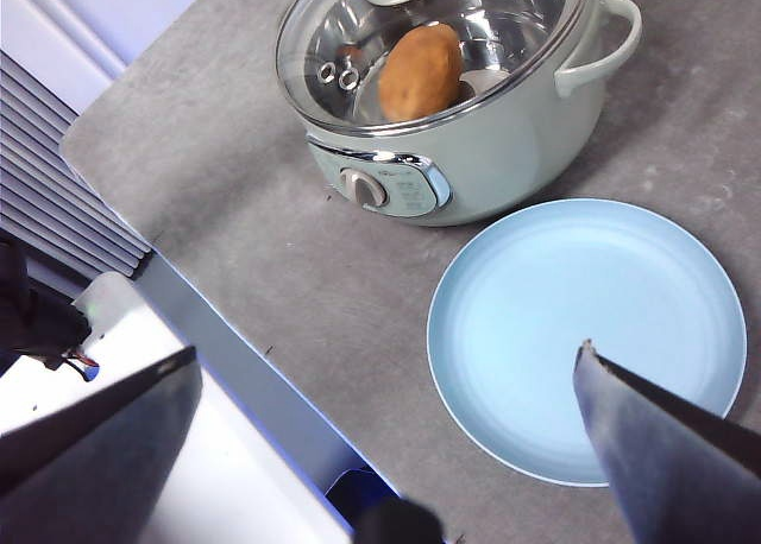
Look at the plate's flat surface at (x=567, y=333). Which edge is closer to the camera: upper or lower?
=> The lower edge
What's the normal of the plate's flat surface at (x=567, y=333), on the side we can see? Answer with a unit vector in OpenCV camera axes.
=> [-0.38, -0.43, -0.82]
